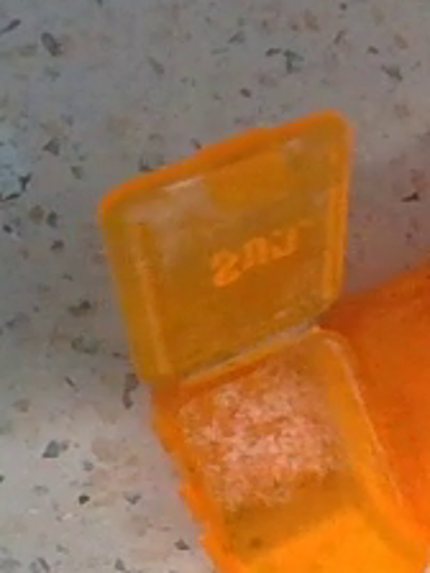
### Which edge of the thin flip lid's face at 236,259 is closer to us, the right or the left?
left

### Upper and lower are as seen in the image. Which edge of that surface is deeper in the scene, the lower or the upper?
lower

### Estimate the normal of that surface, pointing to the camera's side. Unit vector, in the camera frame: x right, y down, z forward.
(0.33, 0.41, -0.85)

